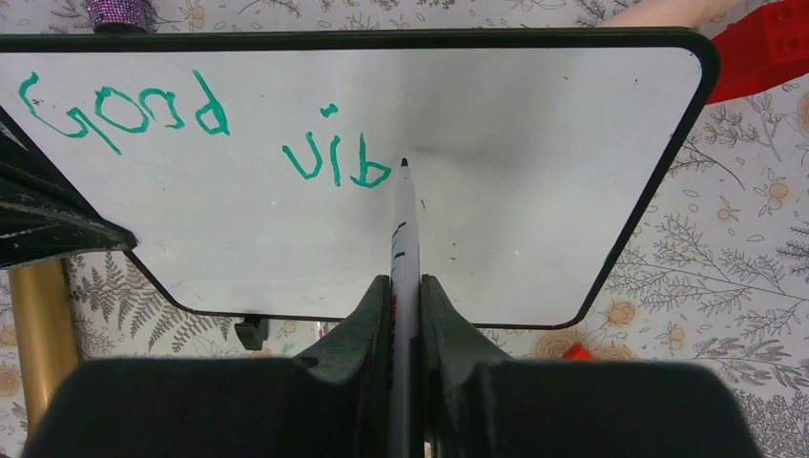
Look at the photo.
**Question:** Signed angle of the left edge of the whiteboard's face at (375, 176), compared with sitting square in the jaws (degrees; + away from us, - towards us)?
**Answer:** 3

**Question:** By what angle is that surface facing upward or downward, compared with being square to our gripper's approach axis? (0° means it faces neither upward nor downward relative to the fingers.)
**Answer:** 0°

